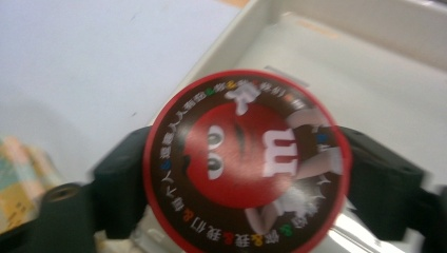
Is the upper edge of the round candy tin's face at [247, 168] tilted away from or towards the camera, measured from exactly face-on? away from the camera
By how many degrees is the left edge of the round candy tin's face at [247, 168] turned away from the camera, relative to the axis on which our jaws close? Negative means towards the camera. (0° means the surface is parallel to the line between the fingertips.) 3
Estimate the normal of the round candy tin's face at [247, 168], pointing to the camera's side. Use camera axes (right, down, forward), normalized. (-0.04, -0.35, -0.94)
